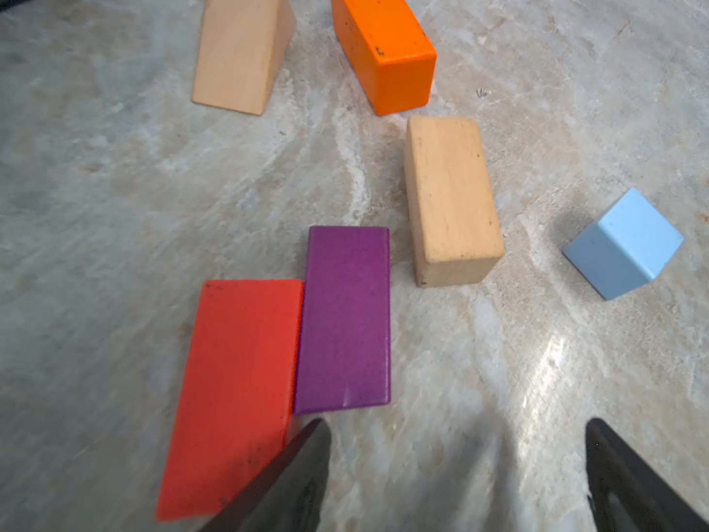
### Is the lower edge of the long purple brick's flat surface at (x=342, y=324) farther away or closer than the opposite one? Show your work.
Normal (right, down, forward): (-0.07, -0.33, -0.94)
Result: closer

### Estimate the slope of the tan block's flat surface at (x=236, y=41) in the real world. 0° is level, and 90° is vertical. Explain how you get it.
Normal (right, down, forward): (-0.10, 0.05, -0.99)
Up: (-0.06, -0.34, -0.94)
Result: 23°

